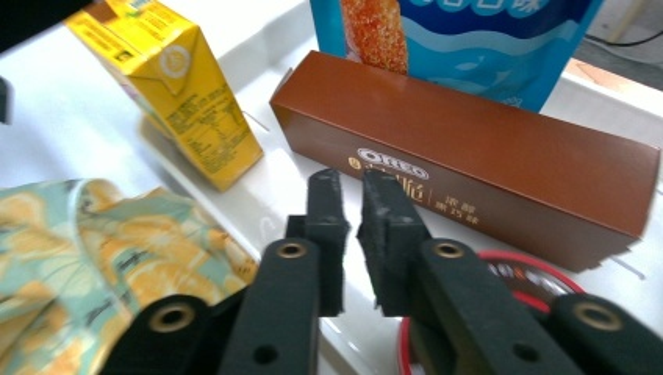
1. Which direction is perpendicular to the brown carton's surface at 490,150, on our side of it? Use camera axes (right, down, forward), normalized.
(-0.16, -0.47, -0.87)
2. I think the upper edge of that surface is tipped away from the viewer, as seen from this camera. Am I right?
yes
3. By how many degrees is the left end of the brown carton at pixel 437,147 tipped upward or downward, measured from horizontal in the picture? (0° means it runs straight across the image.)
21° up
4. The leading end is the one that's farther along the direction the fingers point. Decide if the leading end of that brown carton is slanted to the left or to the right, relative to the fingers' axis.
left
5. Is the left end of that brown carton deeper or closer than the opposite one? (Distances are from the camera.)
deeper
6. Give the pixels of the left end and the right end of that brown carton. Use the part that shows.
276,84 and 645,228
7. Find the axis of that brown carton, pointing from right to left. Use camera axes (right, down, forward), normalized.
(-0.85, -0.41, 0.34)
